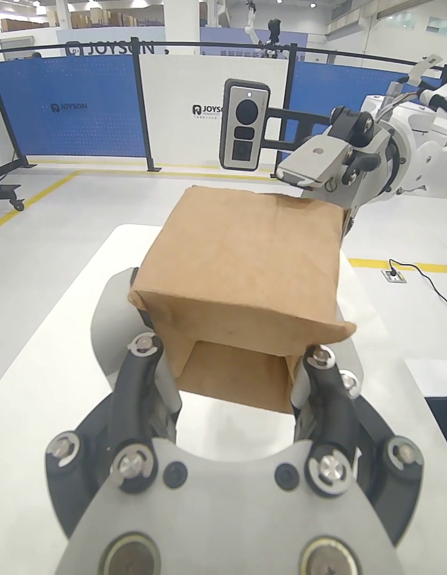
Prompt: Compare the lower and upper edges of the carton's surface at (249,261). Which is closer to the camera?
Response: The lower edge.

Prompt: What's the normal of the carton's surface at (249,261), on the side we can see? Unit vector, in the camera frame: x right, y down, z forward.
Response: x=-0.01, y=-0.57, z=-0.82

